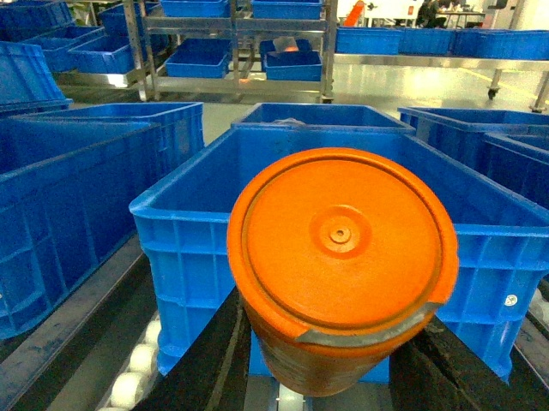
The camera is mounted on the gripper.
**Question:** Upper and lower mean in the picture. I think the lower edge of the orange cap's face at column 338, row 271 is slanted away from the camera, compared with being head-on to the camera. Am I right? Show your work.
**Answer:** Normal (right, down, forward): (-0.04, -0.38, -0.92)
Result: Nope.

